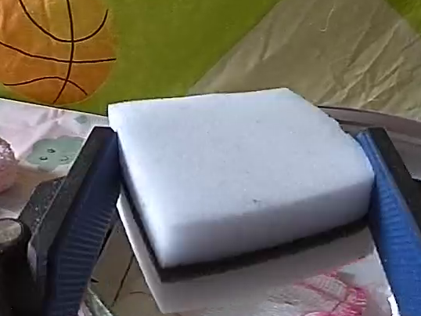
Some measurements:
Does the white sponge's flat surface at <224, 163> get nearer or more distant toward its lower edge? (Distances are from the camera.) nearer
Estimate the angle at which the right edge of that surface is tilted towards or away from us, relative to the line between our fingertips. 3 degrees away
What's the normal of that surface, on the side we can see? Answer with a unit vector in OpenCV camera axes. [0.03, -0.77, -0.63]
